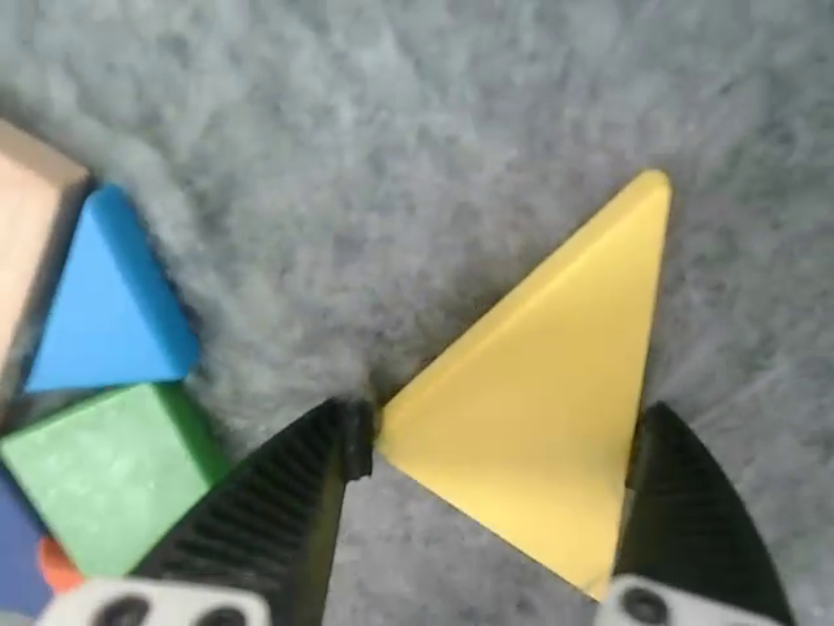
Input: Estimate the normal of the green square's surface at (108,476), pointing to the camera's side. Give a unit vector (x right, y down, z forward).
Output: (-0.03, 0.41, -0.91)
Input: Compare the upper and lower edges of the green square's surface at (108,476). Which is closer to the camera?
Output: the upper edge
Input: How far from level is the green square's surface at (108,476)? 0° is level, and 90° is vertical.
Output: 4°
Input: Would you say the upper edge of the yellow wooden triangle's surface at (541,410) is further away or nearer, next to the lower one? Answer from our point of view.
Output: nearer
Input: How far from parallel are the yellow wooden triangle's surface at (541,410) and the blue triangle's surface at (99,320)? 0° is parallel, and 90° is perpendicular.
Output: 4°
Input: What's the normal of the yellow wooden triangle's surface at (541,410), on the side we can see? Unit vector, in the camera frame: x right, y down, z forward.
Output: (-0.02, 0.46, -0.89)
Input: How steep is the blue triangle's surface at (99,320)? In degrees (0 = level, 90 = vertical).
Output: 4°
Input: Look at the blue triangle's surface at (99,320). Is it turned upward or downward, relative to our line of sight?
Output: downward
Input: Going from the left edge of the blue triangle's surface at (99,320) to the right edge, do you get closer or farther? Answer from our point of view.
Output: closer
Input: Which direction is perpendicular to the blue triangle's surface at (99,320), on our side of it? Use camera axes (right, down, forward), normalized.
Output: (-0.10, 0.45, -0.89)
